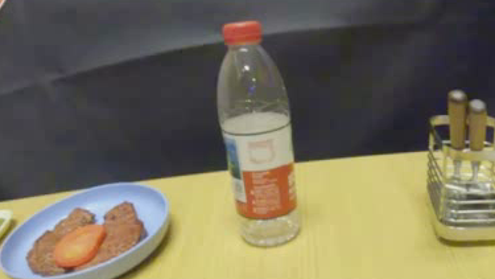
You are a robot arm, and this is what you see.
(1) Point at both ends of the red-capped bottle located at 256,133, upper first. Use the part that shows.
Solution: 237,22 and 272,246
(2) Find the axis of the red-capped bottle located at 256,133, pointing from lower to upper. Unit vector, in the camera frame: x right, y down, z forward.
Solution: x=-0.13, y=-0.97, z=-0.20
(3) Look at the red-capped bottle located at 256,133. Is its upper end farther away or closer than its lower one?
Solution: Closer.
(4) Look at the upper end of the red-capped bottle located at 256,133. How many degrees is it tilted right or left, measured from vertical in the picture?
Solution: 9° left.
